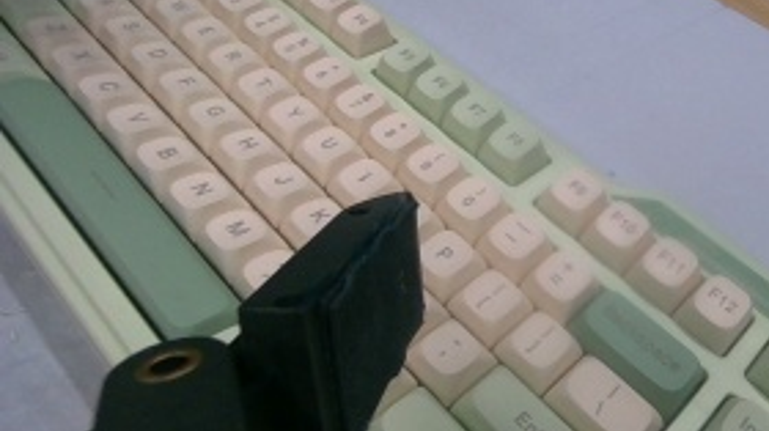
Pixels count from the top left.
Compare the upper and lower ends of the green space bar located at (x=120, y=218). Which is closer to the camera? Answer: the lower end
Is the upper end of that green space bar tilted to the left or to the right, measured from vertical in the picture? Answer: to the left
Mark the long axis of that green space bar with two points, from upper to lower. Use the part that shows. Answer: (x=12, y=77) and (x=210, y=338)
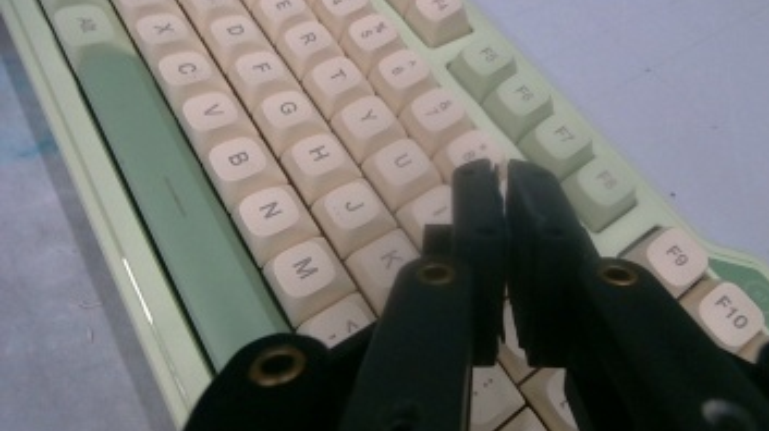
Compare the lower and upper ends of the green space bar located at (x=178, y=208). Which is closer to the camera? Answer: the lower end
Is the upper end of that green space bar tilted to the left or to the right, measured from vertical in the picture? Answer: to the left
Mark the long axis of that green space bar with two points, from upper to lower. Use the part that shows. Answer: (x=96, y=47) and (x=252, y=350)
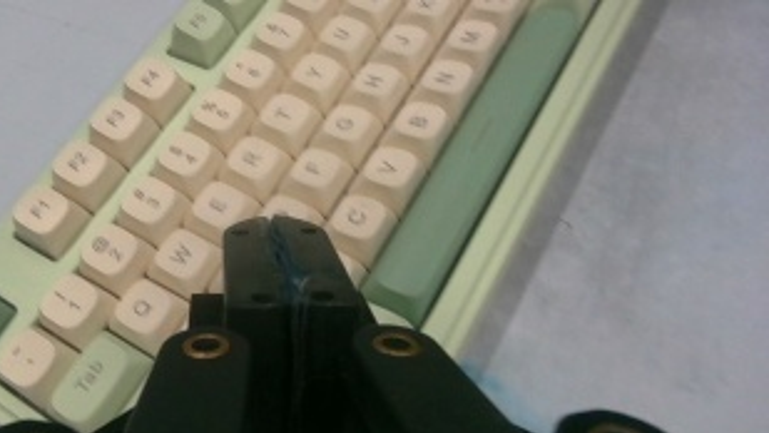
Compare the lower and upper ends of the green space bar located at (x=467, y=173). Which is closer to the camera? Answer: the lower end
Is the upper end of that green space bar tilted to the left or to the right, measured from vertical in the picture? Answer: to the right
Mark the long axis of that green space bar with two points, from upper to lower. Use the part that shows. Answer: (x=565, y=3) and (x=388, y=310)
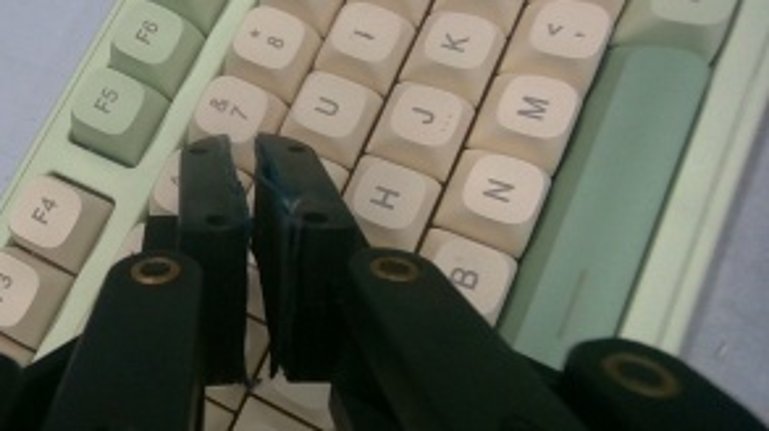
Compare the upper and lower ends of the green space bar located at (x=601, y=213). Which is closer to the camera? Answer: the lower end
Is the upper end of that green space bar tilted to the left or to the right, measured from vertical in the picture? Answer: to the right
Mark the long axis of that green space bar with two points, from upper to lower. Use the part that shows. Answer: (x=663, y=47) and (x=545, y=363)
